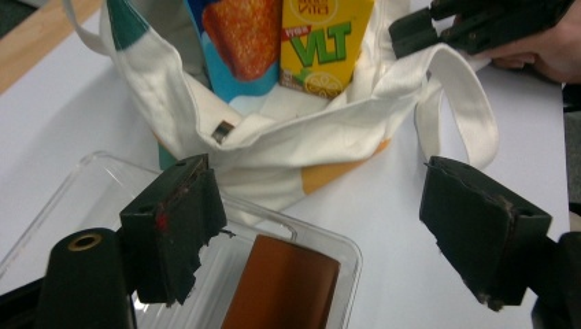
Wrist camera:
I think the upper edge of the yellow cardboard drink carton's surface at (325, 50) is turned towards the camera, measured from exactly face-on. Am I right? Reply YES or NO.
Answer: YES
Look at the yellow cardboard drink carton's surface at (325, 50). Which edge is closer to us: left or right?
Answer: right
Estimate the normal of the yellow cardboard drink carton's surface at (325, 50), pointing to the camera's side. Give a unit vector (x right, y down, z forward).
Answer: x=-0.30, y=0.82, z=-0.49
